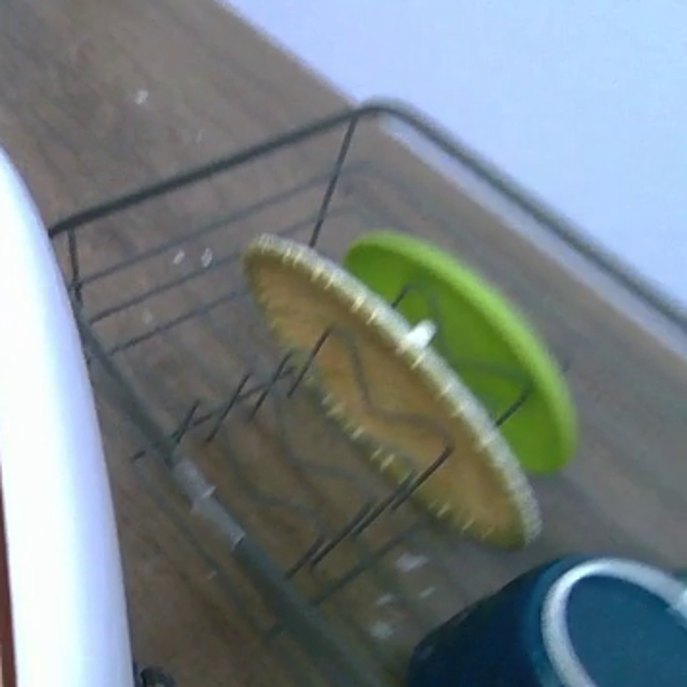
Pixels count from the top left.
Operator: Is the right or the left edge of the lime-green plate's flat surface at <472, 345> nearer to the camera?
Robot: right
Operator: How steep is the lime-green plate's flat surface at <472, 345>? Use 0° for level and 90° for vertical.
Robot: 72°
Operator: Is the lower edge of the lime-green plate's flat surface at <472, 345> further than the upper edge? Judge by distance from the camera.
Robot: yes
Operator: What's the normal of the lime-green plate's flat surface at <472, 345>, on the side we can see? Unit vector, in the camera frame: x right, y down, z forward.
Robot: (-0.67, 0.60, -0.45)
